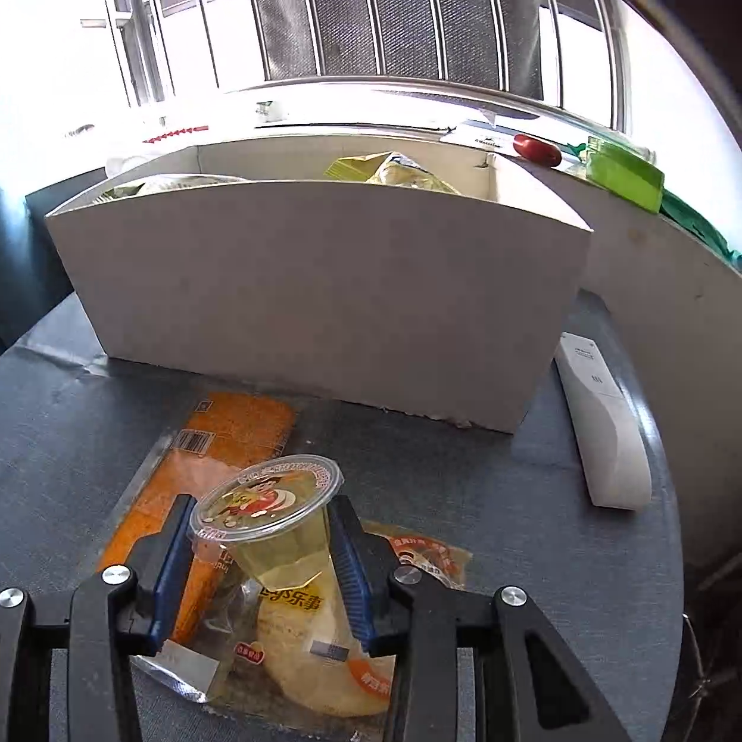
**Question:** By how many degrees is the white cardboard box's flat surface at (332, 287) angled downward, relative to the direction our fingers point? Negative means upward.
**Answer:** 36

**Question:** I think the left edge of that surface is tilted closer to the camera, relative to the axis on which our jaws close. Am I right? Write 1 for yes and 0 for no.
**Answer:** 0

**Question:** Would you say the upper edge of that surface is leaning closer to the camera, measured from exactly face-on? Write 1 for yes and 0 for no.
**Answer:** 1

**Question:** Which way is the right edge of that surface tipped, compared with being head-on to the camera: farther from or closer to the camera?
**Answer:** closer

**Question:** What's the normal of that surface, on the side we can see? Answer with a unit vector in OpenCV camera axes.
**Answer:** [-0.16, 0.64, -0.75]

